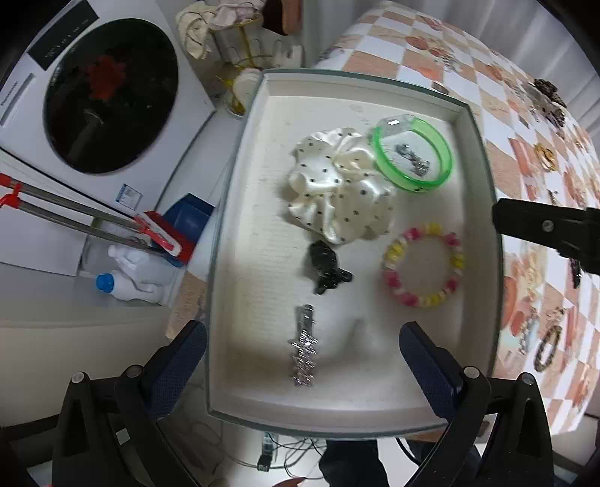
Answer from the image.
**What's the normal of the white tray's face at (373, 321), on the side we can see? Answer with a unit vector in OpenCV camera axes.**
x=-0.07, y=-0.20, z=-0.98

